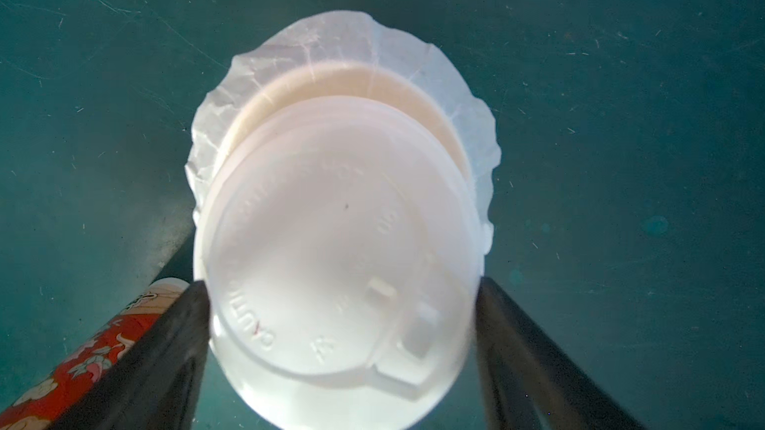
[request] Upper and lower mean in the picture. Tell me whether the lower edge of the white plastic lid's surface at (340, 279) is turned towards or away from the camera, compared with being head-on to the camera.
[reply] Away.
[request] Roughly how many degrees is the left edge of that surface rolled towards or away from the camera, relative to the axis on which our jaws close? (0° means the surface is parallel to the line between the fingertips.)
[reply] 2 degrees away.
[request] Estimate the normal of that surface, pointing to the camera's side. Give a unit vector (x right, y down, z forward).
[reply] [0.10, 0.13, -0.99]
